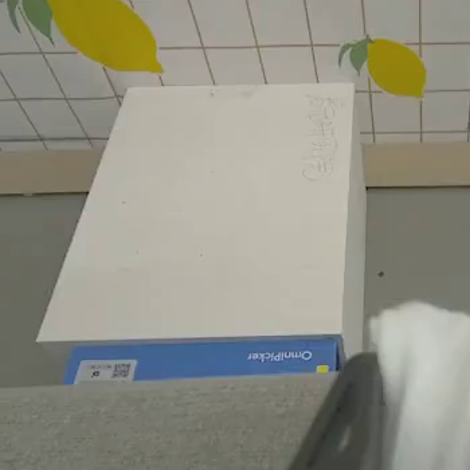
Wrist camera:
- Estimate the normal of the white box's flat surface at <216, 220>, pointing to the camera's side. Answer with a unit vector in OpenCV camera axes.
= (-0.23, -0.67, -0.71)
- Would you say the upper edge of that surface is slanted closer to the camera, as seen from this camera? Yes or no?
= No
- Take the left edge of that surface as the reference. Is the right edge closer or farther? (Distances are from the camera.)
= Closer
